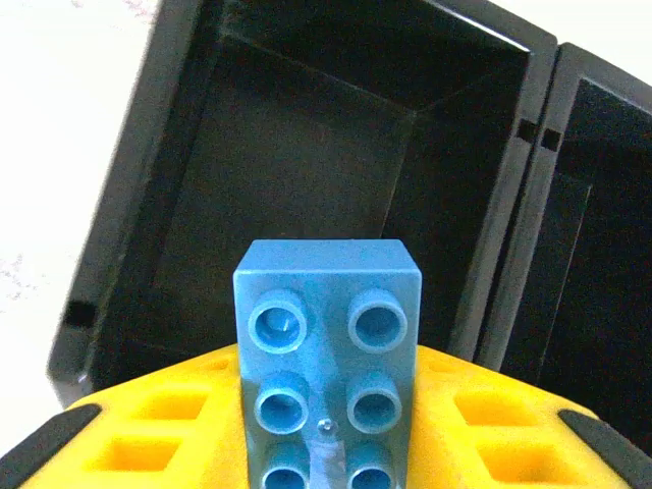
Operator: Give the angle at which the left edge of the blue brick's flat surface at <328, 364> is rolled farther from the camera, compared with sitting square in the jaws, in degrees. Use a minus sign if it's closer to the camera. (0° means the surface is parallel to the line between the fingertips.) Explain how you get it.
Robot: Normal (right, down, forward): x=0.02, y=0.22, z=-0.98
Line between the fingertips: x=1.00, y=0.01, z=-0.01
Result: -2
